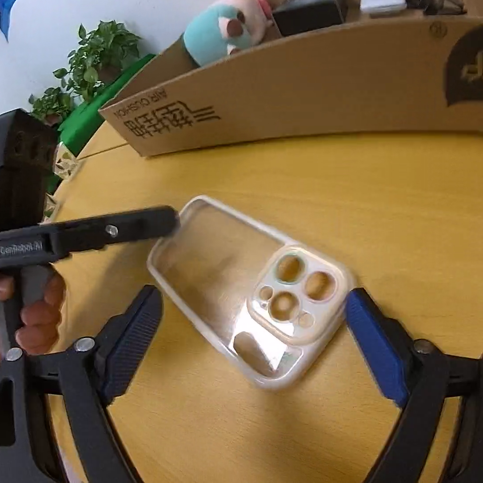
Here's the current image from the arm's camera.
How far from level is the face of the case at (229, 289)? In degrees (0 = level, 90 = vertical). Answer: 1°
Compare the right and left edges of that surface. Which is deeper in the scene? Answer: left
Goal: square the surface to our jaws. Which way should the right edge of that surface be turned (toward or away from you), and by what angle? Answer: turn it away from me by 28°
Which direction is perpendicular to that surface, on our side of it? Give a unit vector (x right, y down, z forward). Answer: x=-0.49, y=-0.46, z=-0.74
